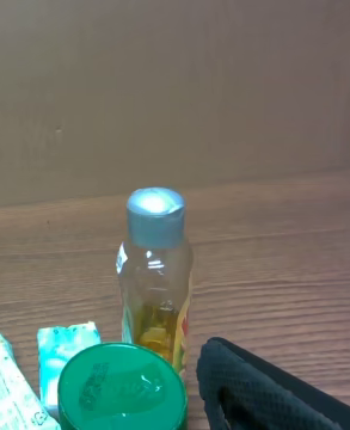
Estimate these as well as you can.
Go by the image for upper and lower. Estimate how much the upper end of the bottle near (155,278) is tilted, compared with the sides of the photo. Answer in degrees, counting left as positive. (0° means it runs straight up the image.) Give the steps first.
Ends: upper (153,188); lower (157,373)
Result: 1
